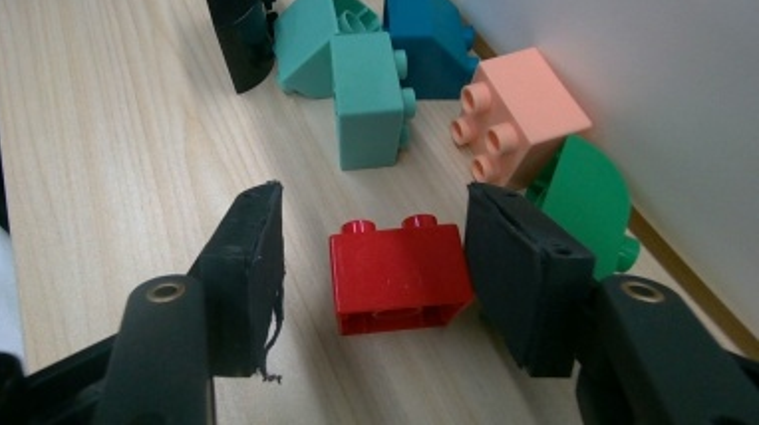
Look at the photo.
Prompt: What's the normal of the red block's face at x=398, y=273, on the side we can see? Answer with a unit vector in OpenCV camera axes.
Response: (0.16, -0.41, -0.90)

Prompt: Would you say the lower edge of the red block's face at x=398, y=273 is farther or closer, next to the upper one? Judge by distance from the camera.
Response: closer

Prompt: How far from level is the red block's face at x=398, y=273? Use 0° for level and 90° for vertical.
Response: 5 degrees

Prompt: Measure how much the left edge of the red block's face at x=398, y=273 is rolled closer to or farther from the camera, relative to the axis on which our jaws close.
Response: 3 degrees closer

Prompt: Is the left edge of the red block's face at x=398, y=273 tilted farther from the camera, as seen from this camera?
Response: nope

